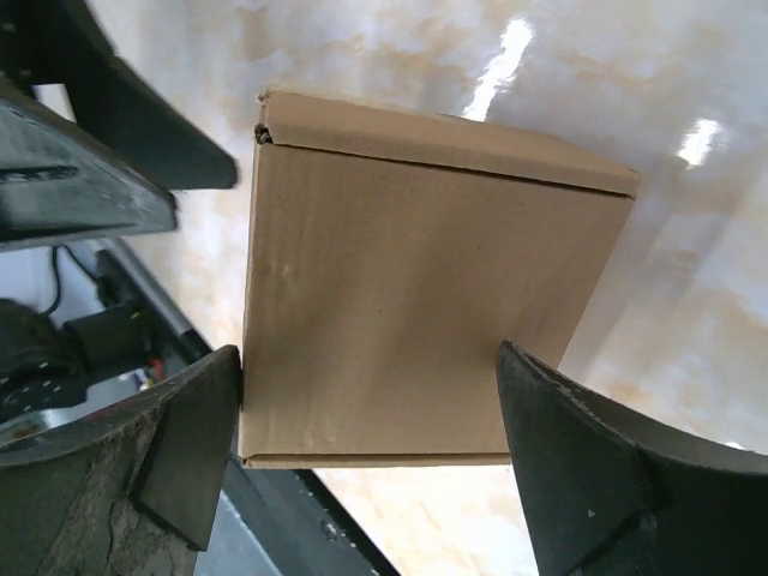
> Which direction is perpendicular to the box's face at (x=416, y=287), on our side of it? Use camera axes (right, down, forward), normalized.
[0.17, 0.45, -0.88]
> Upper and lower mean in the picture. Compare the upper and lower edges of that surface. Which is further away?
lower
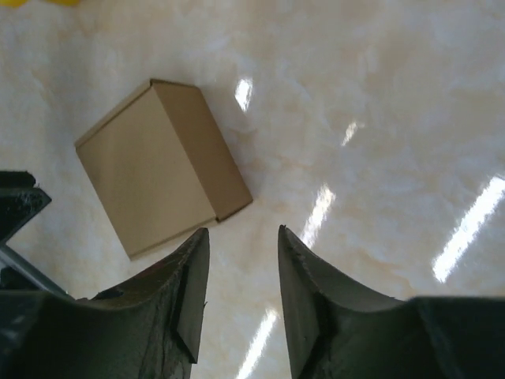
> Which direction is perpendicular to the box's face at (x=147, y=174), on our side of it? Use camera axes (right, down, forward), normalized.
[-0.41, 0.21, -0.89]
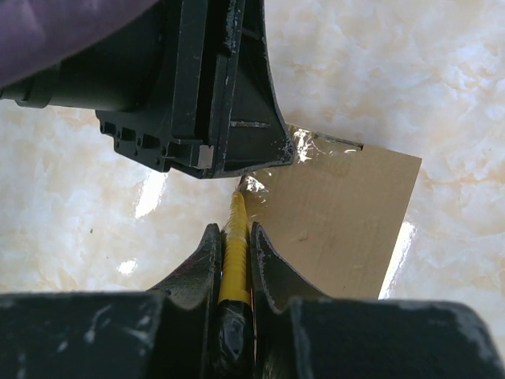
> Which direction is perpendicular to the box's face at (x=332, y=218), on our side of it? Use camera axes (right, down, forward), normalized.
[-0.07, -0.03, -1.00]
